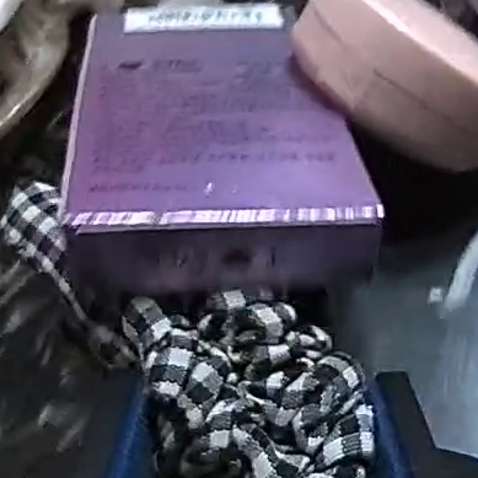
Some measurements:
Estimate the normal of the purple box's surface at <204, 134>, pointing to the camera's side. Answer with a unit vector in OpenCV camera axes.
(-0.03, -0.72, -0.70)
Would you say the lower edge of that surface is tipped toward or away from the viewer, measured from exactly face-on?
toward
